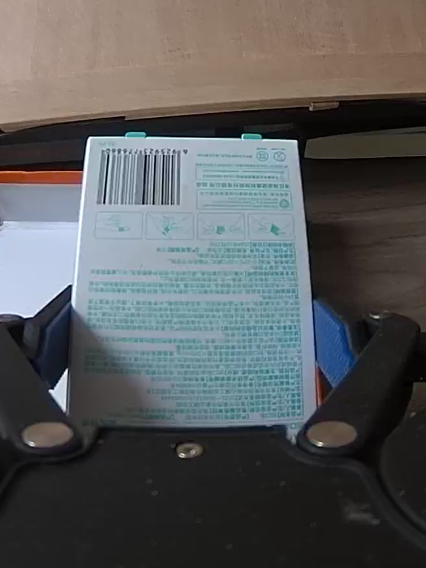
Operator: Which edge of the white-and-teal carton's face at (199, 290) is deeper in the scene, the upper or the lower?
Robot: Upper
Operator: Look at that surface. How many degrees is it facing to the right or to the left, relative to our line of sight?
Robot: Right by 3 degrees
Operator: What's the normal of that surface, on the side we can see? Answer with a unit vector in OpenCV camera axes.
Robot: (0.07, -0.26, -0.96)
